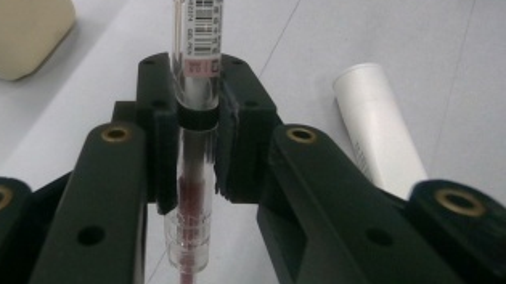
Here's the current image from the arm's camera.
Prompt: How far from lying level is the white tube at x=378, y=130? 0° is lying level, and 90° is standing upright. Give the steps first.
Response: Ends: upper x=353, y=66; lower x=404, y=198
Axis, lower to upper (right, down, forward): [-0.14, -0.89, 0.44]
Up: [-0.03, -0.47, -0.88]
Result: 2°

